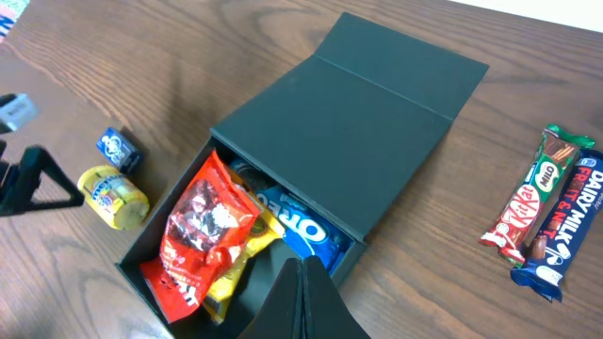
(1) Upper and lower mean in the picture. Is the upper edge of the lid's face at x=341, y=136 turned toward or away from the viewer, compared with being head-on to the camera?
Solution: Away
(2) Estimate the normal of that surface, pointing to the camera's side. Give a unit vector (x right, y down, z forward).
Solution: (-0.02, -0.59, -0.81)
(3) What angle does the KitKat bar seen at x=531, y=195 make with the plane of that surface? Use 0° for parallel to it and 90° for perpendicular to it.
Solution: 26°
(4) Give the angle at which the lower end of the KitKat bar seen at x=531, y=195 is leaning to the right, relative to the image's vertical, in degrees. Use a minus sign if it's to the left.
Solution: -30
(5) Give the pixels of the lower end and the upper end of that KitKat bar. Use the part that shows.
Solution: x=496, y=255 and x=569, y=128
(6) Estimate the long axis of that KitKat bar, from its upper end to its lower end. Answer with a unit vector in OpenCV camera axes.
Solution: (-0.54, 0.84, -0.07)
